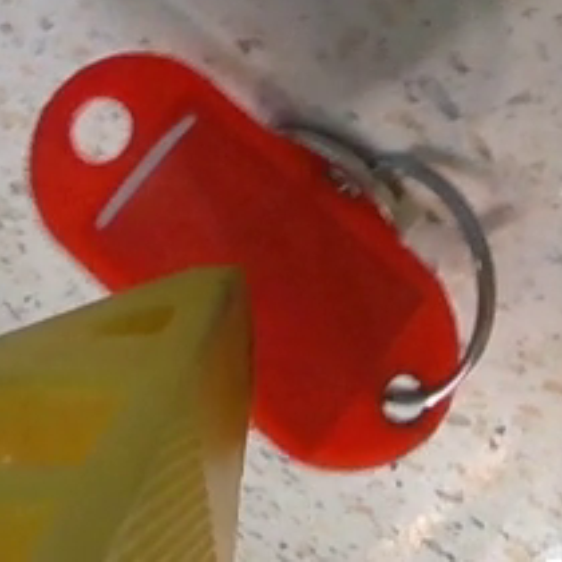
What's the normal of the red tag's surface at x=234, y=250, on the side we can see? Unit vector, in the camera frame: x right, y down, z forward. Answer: [-0.20, 0.20, -0.96]
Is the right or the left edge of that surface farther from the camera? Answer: Left
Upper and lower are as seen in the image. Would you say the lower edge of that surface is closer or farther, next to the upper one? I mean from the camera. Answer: Farther
